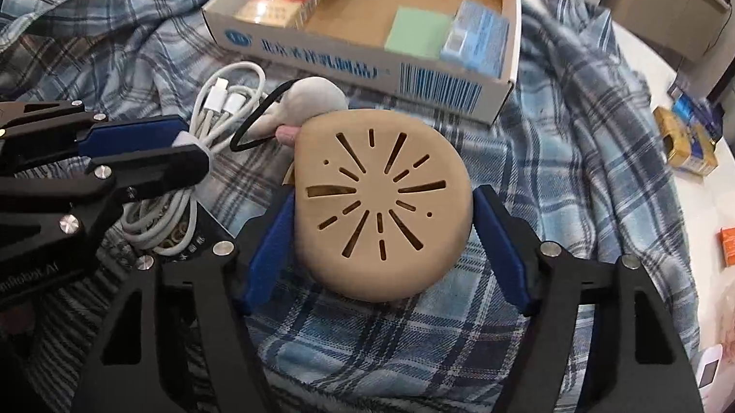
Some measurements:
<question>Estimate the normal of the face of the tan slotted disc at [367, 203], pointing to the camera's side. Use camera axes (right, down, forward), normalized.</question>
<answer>(-0.02, -0.22, -0.97)</answer>
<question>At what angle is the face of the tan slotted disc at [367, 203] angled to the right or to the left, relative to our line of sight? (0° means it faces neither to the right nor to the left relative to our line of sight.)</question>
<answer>left by 1 degree</answer>
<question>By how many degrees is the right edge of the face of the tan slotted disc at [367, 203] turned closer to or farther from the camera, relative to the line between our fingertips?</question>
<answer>farther by 2 degrees</answer>
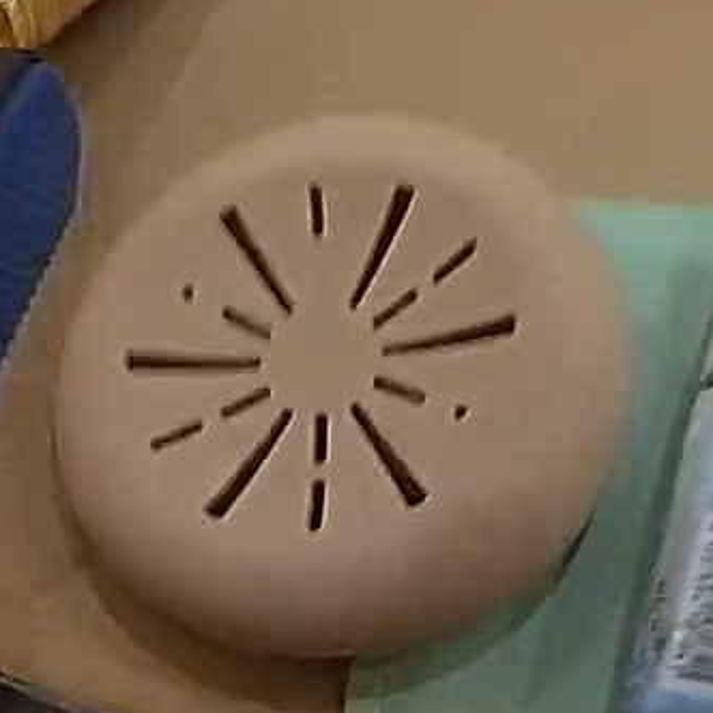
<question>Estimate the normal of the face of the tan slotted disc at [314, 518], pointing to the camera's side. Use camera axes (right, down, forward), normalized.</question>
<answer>(-0.26, -0.37, -0.89)</answer>
